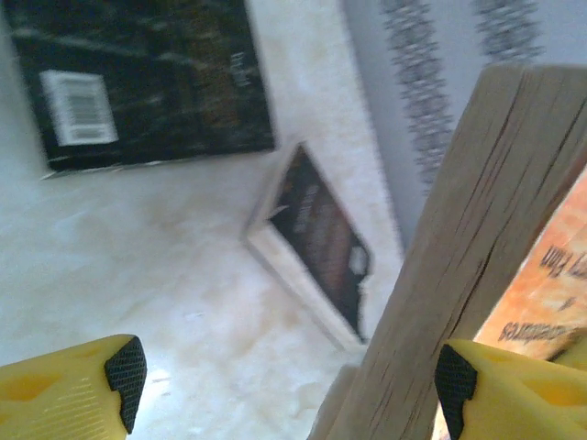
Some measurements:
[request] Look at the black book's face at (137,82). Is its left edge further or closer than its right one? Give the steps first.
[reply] Normal (right, down, forward): [0.82, -0.11, -0.56]
Result: Closer.
